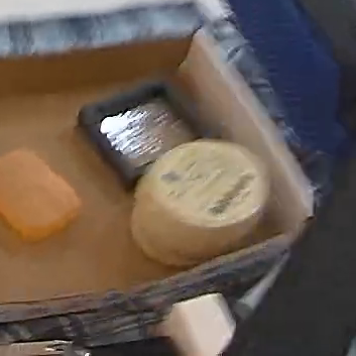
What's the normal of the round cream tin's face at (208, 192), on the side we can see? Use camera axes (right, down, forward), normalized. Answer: x=0.20, y=-0.58, z=-0.79
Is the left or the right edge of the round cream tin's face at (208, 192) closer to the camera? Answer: Left
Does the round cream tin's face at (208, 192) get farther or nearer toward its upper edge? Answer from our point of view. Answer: Farther
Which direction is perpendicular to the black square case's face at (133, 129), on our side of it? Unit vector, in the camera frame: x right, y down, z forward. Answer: x=0.31, y=-0.57, z=-0.76
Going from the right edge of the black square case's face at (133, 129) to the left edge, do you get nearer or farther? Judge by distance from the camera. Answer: Nearer
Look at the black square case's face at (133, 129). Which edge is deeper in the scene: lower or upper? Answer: Upper
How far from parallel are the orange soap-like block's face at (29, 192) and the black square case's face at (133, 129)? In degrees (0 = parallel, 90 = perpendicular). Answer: 9°
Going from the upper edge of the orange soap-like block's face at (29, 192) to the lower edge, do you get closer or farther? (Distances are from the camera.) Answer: Closer
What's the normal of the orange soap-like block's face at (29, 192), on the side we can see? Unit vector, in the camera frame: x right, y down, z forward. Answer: x=0.18, y=-0.52, z=-0.83
